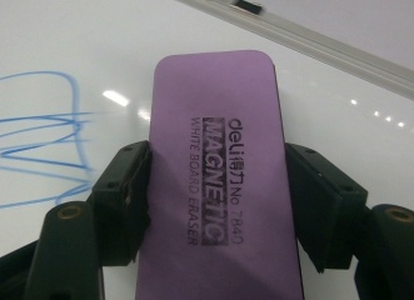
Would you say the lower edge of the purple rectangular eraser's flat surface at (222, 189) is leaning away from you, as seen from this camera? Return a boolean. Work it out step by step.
Normal (right, down, forward): x=-0.05, y=-0.33, z=-0.94
Result: False
